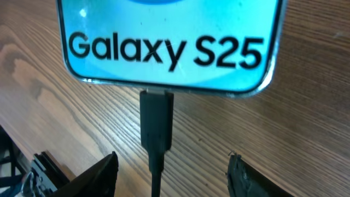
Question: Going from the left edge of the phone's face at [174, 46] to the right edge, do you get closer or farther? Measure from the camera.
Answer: closer

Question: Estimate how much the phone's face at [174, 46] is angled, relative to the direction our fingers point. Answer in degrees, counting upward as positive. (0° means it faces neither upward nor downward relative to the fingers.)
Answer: 8

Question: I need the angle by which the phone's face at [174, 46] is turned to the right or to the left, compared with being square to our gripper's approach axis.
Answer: left by 11 degrees

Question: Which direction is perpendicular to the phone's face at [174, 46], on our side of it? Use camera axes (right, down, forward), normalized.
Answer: (-0.19, 0.28, -0.94)

